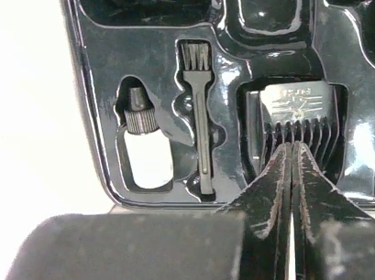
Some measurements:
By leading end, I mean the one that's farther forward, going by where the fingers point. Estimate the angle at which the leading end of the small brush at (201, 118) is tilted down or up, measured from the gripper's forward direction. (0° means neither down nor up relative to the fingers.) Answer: up by 59 deg
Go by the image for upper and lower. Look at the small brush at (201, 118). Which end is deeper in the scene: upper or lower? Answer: the lower end
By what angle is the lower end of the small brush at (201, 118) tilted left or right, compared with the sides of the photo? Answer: right by 5 deg
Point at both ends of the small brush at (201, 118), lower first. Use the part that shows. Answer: (207, 195) and (194, 42)
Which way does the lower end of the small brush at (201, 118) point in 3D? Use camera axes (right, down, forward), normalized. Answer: (0.10, 0.91, 0.41)
